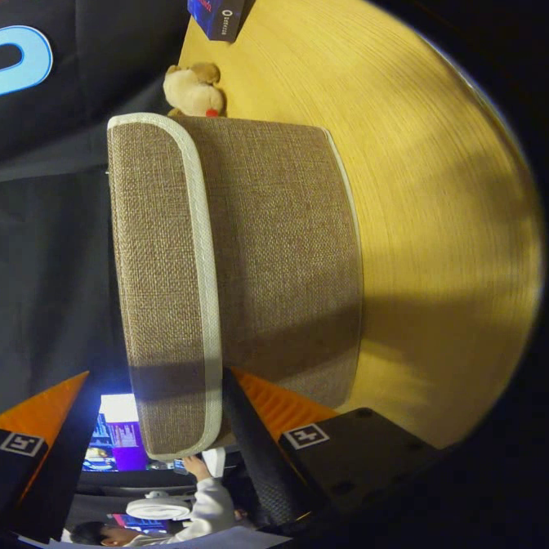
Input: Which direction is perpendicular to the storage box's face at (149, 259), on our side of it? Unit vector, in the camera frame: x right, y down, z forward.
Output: (0.61, 0.01, -0.79)
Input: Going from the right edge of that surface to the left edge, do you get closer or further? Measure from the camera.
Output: Closer
